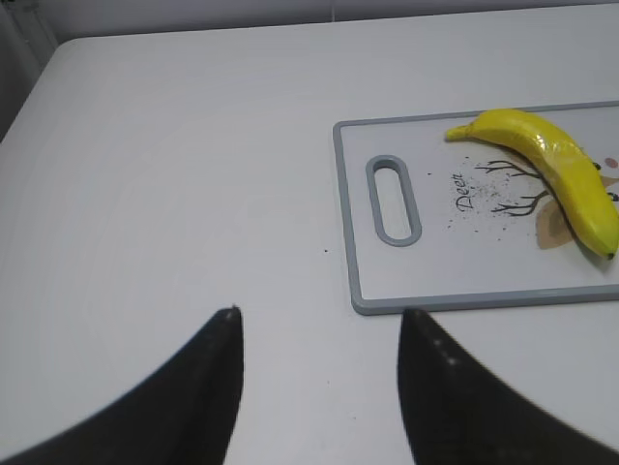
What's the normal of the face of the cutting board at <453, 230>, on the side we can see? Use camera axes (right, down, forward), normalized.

x=-0.06, y=-0.61, z=-0.79

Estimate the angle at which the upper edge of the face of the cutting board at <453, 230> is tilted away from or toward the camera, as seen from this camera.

Away by 39°.

